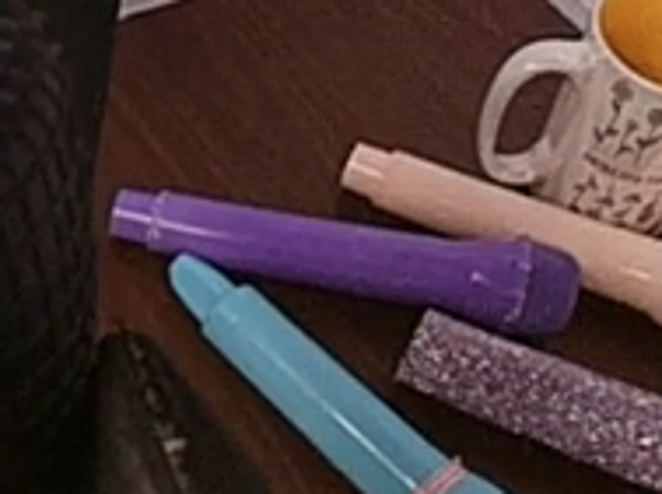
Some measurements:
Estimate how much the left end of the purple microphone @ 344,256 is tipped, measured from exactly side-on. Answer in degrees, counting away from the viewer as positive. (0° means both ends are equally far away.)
0
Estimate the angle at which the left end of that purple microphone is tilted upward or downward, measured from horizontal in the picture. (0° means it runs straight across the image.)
10° upward.
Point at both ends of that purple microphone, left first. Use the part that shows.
112,208 and 579,294
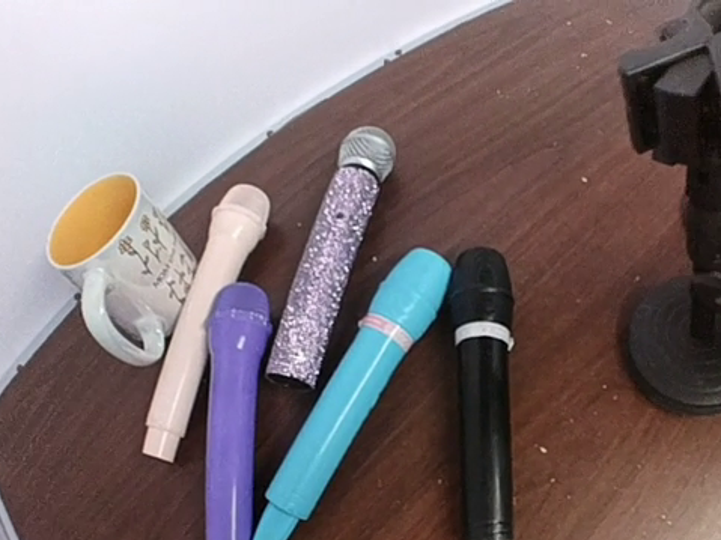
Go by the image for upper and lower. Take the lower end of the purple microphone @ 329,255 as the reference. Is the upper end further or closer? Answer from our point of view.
Further.
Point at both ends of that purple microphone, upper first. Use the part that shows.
379,129 and 287,384
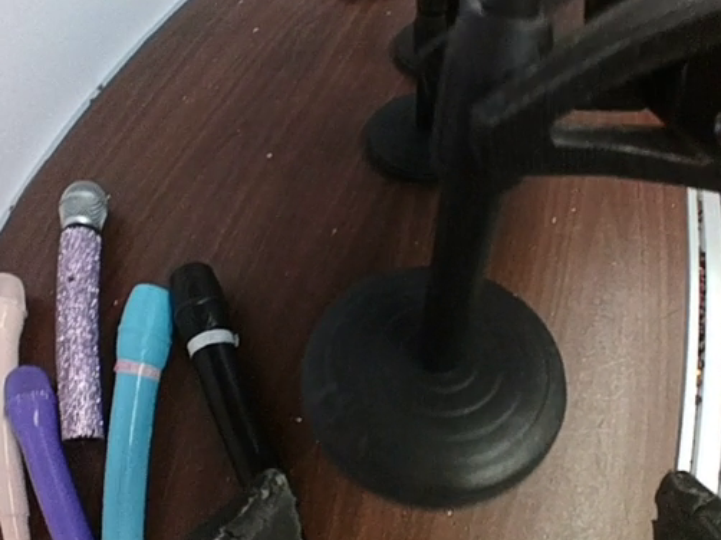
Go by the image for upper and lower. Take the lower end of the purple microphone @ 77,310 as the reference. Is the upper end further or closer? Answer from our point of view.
Further.
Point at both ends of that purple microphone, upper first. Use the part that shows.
84,181 and 86,439
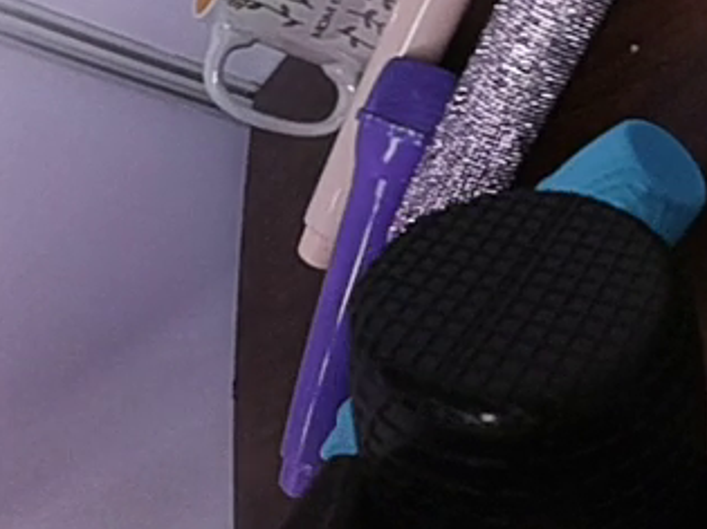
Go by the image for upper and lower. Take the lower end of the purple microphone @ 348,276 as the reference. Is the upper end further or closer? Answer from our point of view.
Closer.
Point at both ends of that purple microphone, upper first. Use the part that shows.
417,59 and 286,494
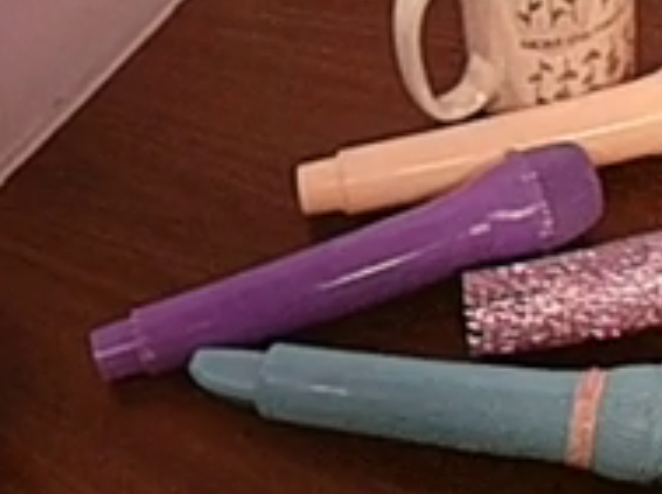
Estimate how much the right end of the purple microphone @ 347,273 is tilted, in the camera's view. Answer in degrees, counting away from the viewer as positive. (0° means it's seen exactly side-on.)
1
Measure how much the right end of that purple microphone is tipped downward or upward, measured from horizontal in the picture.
19° upward.
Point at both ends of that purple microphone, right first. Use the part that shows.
597,176 and 92,354
